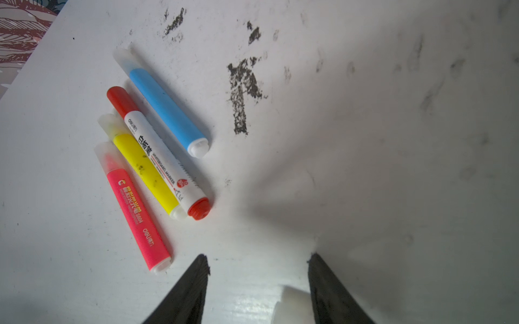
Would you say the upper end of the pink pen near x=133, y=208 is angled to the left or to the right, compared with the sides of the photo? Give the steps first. Ends: upper x=102, y=143; lower x=163, y=270
Result: to the left
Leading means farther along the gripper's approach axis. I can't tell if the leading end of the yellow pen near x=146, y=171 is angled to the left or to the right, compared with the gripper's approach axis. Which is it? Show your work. Ends: upper x=105, y=114; lower x=181, y=221
Axis, lower to upper (right, down, forward): x=-0.71, y=-0.59, z=0.38
Fingers: x=-0.01, y=-0.46, z=0.89
Result: to the left
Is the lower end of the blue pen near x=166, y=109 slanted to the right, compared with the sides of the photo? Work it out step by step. Ends: lower x=204, y=155; upper x=116, y=49
Result: yes
